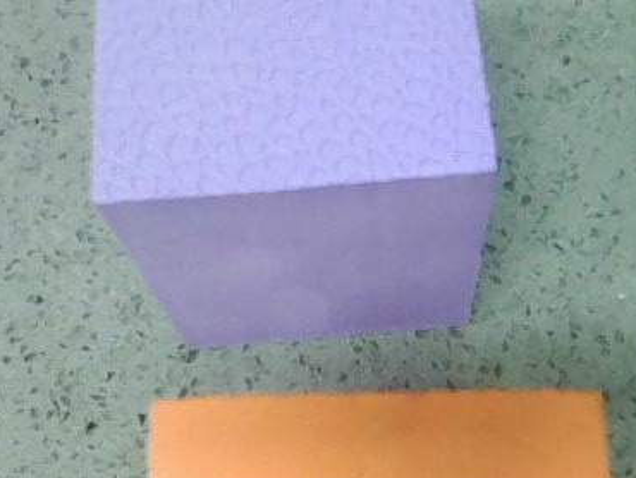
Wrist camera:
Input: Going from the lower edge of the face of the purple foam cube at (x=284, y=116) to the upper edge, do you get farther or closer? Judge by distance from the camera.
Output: farther
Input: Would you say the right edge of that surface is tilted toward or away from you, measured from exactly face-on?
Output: toward
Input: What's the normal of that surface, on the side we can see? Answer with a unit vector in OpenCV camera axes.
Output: (-0.11, -0.47, -0.87)
